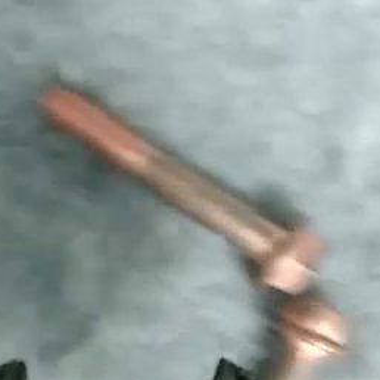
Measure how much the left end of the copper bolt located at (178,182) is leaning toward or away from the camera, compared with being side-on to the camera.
2° toward the camera

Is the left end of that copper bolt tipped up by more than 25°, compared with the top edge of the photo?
yes

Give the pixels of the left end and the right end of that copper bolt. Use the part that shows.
(44,93) and (315,274)

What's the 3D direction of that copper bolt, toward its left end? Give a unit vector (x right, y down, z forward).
(-0.83, -0.56, -0.05)

